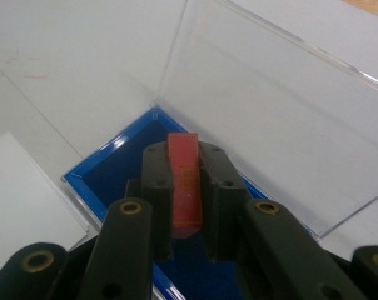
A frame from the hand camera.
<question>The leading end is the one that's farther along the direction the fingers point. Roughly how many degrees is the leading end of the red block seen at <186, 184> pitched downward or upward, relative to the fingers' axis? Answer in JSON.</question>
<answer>{"direction": "up", "degrees": 42}</answer>
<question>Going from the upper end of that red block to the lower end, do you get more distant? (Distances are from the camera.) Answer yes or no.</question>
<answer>No</answer>
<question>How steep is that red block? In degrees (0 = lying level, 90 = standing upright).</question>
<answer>1 deg</answer>
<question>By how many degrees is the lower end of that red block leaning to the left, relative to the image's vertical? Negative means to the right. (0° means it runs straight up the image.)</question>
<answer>-5</answer>
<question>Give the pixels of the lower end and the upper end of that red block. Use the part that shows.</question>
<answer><191, 237> and <182, 132></answer>
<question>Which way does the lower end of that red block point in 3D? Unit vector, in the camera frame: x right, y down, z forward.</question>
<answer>x=0.08, y=0.87, z=-0.49</answer>
